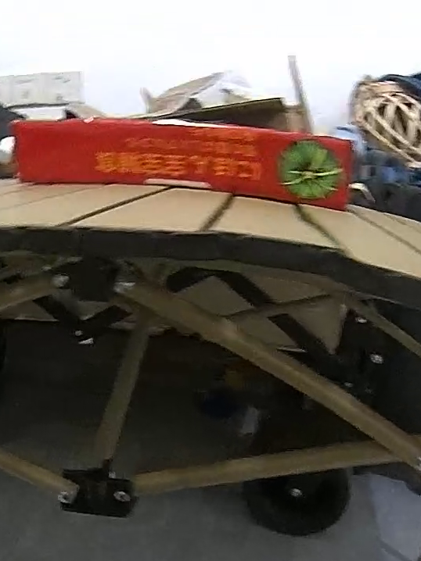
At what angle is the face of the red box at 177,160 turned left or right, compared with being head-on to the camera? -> left by 11 degrees
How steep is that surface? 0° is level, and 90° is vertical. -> 87 degrees
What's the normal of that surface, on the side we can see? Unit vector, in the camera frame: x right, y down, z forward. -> x=-0.14, y=0.25, z=-0.96
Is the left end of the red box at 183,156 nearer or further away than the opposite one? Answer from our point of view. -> further away
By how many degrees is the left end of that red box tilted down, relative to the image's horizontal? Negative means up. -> -5
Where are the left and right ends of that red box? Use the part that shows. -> 14,152 and 350,183
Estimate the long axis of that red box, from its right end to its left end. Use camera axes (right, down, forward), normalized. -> x=-0.98, y=-0.13, z=0.12
